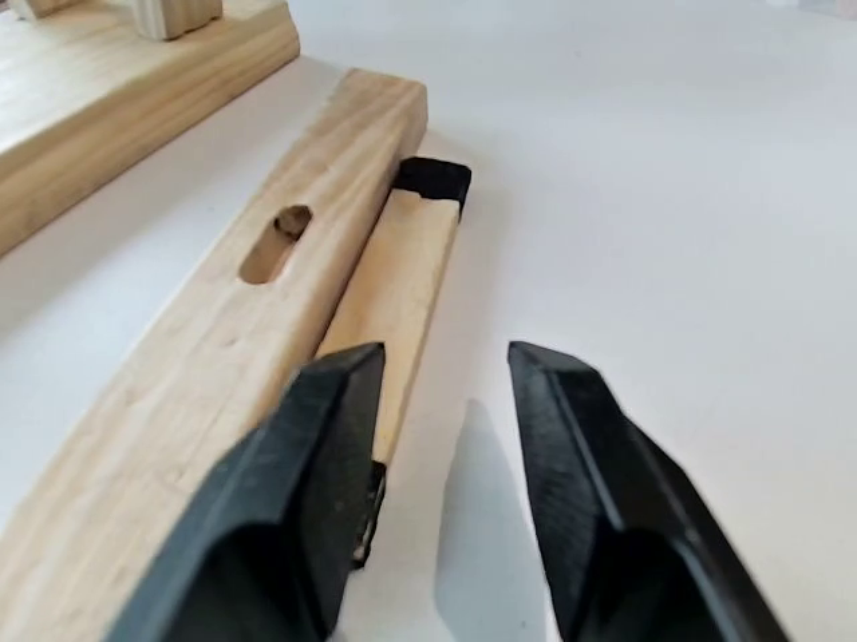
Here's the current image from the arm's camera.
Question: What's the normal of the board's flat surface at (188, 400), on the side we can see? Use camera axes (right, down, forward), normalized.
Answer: (0.00, -0.58, -0.81)

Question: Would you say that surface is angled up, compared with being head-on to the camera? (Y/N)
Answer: Y

